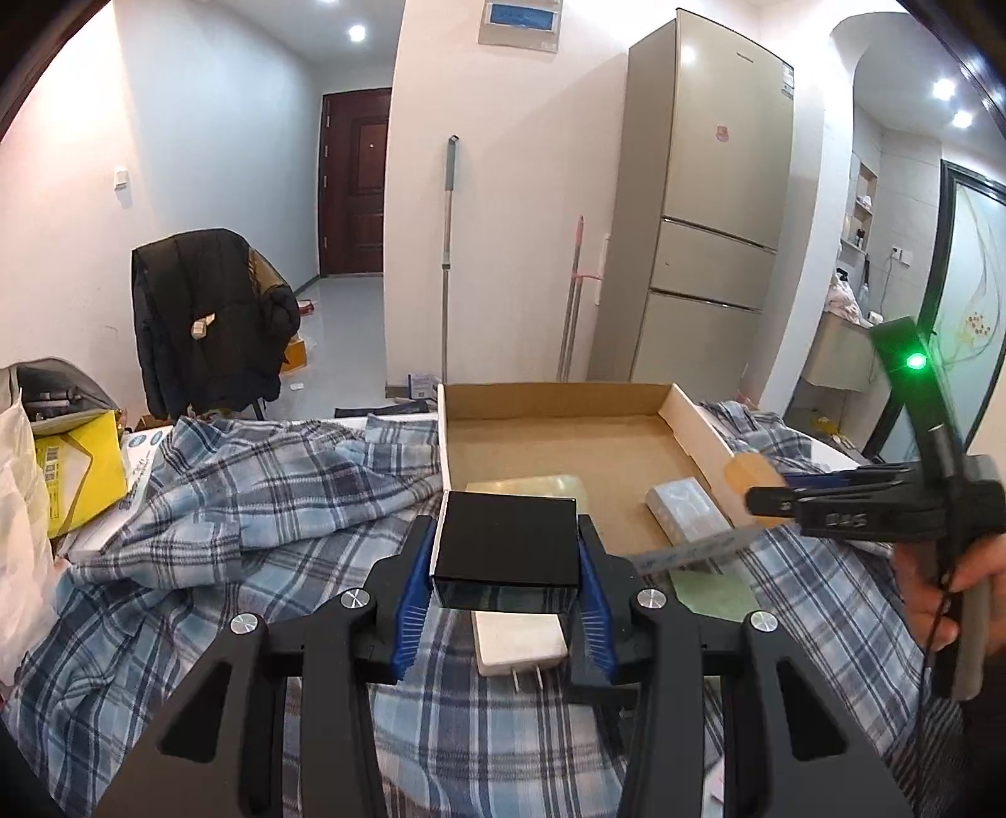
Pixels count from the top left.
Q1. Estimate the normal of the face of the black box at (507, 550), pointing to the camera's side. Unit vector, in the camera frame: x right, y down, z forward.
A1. (-0.01, -0.82, -0.57)

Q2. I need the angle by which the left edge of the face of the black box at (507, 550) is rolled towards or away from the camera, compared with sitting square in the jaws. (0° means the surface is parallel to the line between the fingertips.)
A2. 2° away from the camera

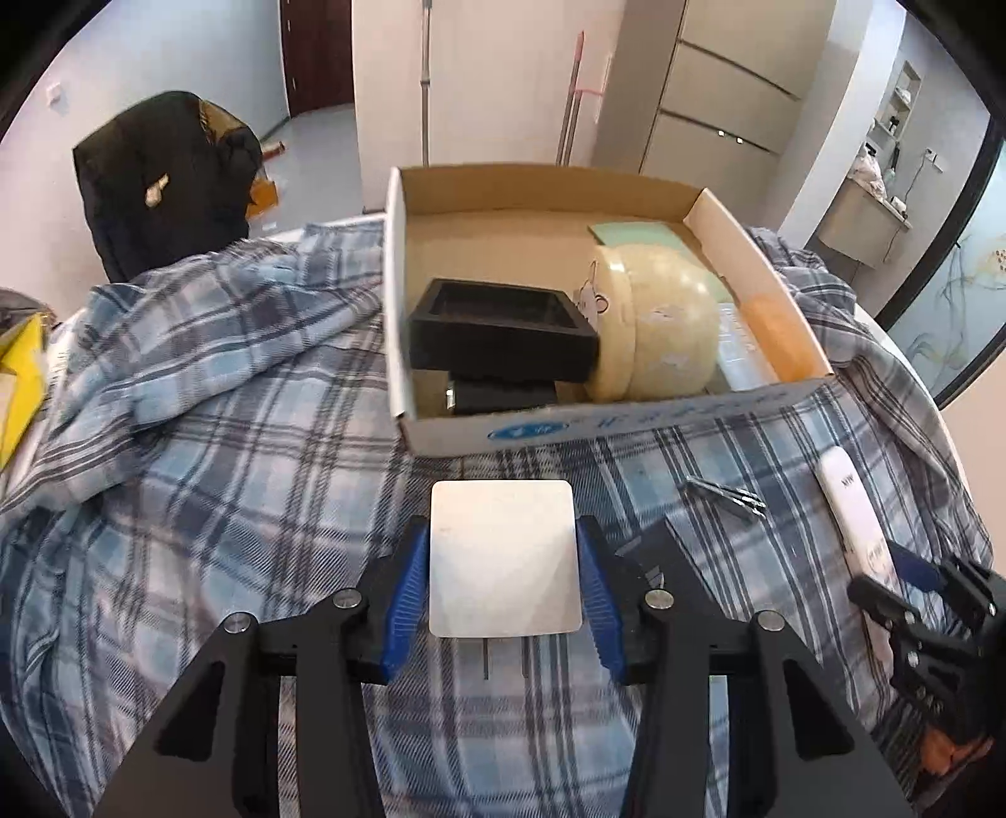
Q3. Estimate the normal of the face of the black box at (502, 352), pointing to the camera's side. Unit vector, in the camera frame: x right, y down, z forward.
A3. (0.03, 0.34, -0.94)

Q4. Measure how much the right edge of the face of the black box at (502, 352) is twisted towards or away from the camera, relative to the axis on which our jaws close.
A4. 1° away from the camera

